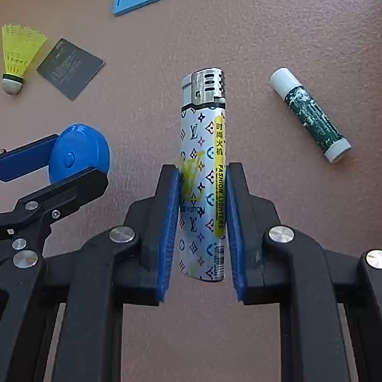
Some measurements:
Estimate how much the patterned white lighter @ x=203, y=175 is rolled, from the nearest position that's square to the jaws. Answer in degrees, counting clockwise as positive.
-1
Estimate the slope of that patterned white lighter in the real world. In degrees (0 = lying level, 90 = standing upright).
12°
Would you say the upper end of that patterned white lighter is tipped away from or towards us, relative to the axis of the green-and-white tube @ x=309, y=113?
towards
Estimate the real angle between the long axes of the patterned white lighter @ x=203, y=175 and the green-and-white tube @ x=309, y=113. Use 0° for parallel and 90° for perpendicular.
33°
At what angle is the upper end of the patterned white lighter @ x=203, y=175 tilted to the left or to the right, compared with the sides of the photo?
1° left
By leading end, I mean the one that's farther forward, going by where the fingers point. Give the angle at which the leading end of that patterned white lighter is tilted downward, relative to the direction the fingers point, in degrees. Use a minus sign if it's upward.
-58
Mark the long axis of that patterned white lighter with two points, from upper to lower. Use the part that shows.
x=200, y=67 and x=205, y=282
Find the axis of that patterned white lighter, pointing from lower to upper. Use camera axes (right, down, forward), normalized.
[-0.02, -1.00, -0.02]
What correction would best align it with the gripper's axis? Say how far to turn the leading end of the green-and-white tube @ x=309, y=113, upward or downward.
turn it 34° down
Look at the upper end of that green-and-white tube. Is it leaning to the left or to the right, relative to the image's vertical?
left
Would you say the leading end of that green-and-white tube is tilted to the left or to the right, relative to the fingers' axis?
left
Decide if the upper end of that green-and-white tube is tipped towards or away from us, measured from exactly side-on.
away
